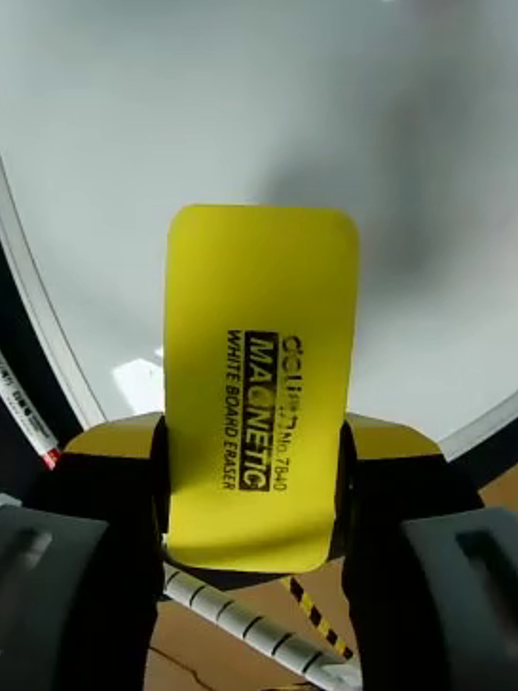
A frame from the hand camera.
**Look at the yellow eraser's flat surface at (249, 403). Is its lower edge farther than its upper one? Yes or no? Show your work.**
Normal (right, down, forward): (0.01, 0.13, -0.99)
Result: Yes

